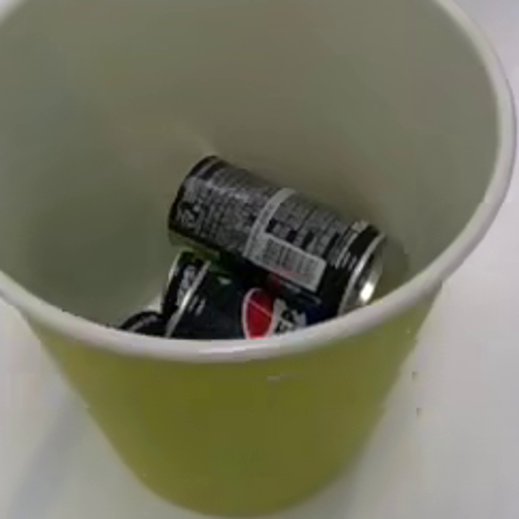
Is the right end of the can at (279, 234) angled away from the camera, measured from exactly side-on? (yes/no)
no

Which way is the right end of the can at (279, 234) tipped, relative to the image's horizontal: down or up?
down

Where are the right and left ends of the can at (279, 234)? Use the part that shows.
(378, 282) and (180, 187)

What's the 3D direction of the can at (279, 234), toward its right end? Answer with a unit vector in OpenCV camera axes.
x=0.84, y=0.42, z=-0.34

